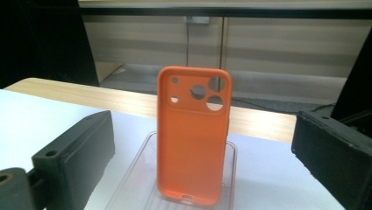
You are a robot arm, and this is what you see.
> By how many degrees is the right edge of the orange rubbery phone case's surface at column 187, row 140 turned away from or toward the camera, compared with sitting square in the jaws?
14 degrees toward the camera.
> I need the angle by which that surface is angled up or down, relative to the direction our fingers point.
4 degrees up.
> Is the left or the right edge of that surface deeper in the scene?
The left edge.
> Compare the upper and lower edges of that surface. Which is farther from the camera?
The lower edge.
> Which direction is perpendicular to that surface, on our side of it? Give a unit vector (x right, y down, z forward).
(-0.24, 0.21, -0.95)
